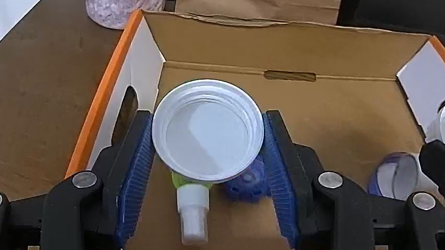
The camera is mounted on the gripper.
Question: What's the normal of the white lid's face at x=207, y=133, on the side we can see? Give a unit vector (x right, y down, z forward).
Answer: (0.12, -0.37, -0.92)

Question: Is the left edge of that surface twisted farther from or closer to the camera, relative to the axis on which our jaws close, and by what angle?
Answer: closer to the camera by 4 degrees

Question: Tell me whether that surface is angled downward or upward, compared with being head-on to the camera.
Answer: upward

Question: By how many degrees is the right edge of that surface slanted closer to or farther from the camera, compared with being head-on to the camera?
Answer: farther from the camera by 5 degrees

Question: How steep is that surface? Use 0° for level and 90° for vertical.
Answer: 17 degrees

